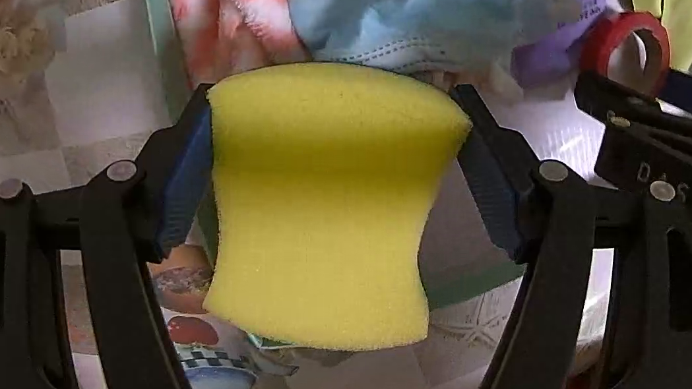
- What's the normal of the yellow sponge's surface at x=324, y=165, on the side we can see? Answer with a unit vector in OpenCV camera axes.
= (0.00, 0.26, -0.96)
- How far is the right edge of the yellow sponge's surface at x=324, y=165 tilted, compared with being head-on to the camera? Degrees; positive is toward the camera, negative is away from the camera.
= 3
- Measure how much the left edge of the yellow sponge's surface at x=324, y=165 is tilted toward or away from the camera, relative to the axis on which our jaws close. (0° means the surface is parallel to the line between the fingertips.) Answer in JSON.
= {"direction": "away", "degrees": 3}
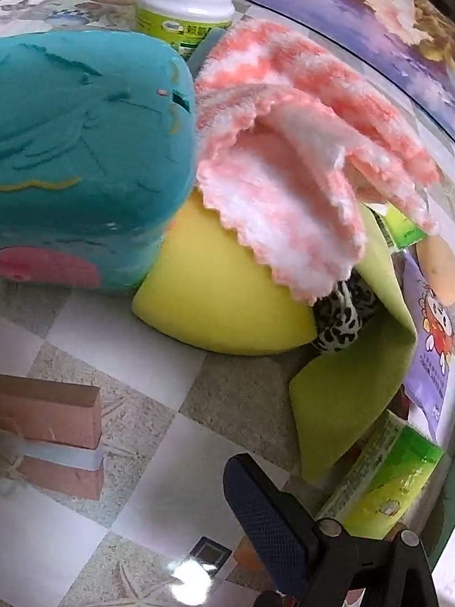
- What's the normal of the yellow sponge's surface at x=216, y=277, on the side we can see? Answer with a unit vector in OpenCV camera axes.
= (0.27, -0.24, -0.93)
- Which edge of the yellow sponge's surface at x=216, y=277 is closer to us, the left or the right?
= Left.
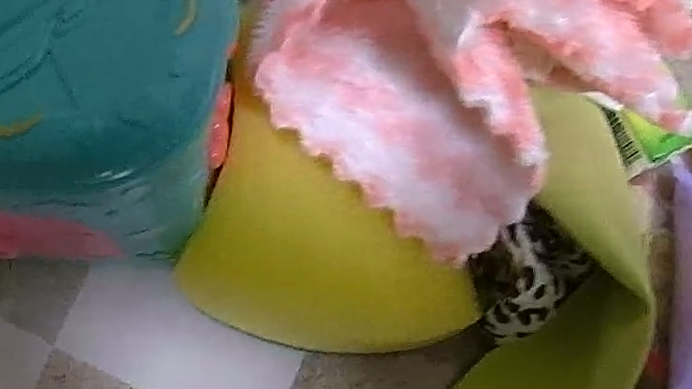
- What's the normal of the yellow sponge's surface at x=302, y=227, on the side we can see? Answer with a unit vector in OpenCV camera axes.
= (0.12, -0.35, -0.93)
